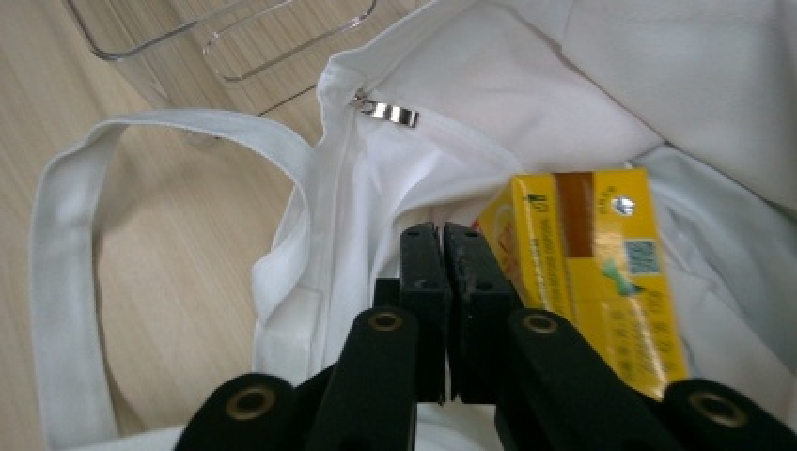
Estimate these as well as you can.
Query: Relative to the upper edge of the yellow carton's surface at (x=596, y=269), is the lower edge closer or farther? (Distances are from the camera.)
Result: Closer
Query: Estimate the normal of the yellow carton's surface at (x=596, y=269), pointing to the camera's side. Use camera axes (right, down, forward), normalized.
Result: [0.00, -0.23, -0.97]
